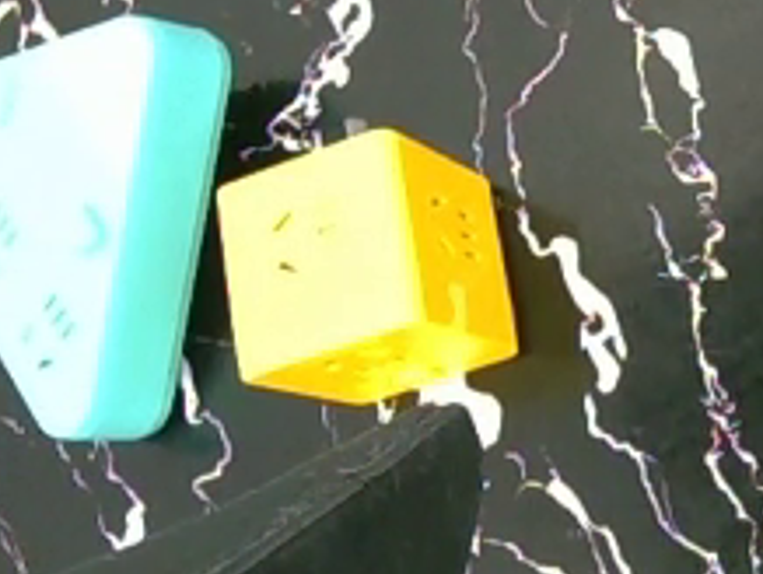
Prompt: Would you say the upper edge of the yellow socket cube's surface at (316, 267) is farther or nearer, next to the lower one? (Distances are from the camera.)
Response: Farther

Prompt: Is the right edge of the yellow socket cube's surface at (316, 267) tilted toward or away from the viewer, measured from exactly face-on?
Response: Toward the viewer

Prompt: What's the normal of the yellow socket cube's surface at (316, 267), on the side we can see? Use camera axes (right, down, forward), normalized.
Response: (-0.55, -0.19, -0.81)

